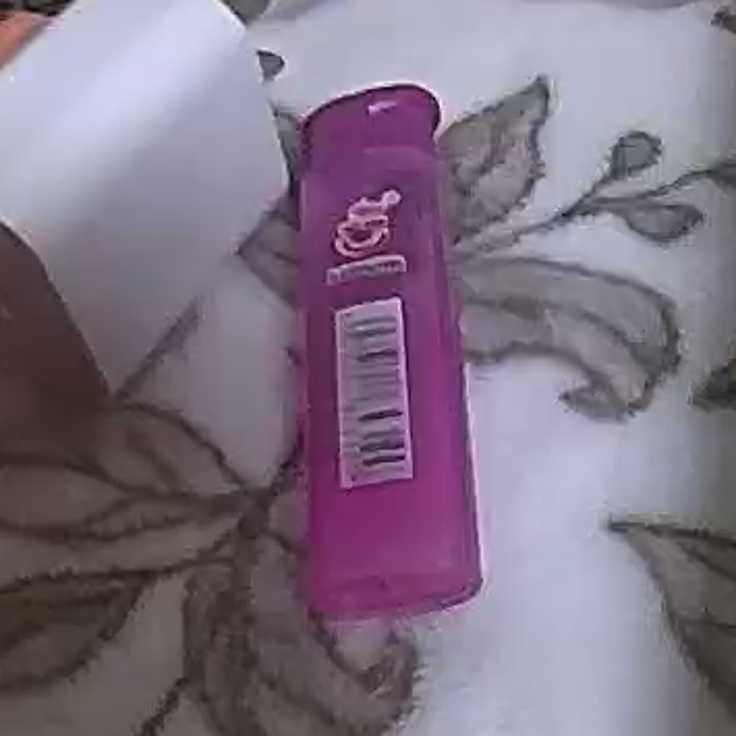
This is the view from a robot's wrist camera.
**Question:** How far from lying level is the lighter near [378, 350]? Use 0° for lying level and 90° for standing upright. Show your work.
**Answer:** Ends: lower [395, 615]; upper [360, 88]
Axis, upper to lower (right, down, forward): (0.05, 0.81, -0.59)
Up: (-0.19, -0.59, -0.79)
Result: 1°

